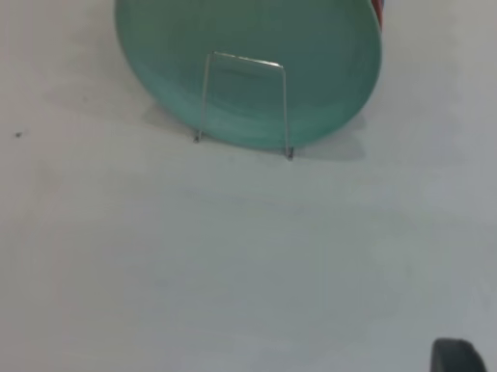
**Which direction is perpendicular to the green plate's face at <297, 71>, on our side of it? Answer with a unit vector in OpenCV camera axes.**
[-0.17, 0.33, -0.93]

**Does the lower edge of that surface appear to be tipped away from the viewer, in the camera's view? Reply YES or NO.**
YES

